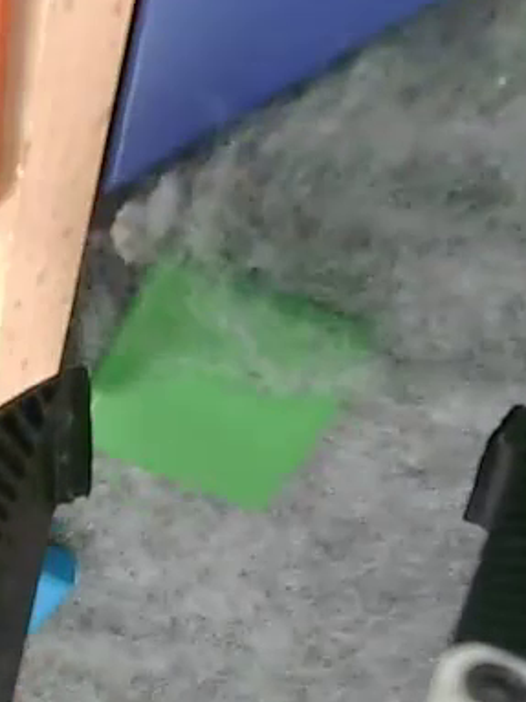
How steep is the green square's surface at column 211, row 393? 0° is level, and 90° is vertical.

3°

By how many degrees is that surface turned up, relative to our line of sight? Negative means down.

-34

